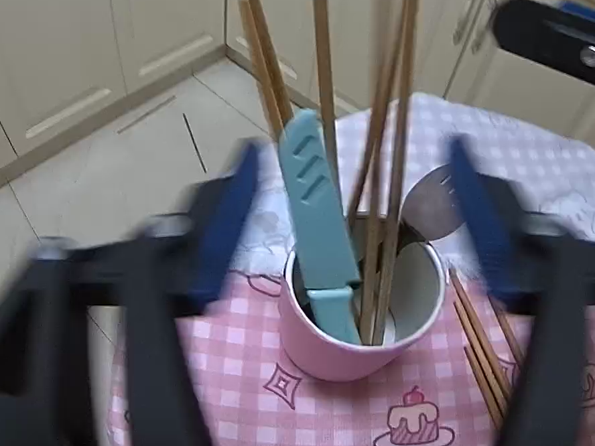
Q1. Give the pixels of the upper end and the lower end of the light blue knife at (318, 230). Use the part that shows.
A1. (297, 110) and (343, 346)

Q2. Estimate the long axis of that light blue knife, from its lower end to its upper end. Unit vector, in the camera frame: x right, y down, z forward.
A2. x=-0.17, y=-0.86, z=-0.49

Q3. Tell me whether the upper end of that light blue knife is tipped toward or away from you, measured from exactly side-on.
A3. Toward

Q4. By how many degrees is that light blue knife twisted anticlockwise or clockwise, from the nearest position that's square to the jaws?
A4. 8 degrees anticlockwise

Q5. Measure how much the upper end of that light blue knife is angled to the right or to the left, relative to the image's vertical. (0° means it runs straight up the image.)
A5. 11 degrees left

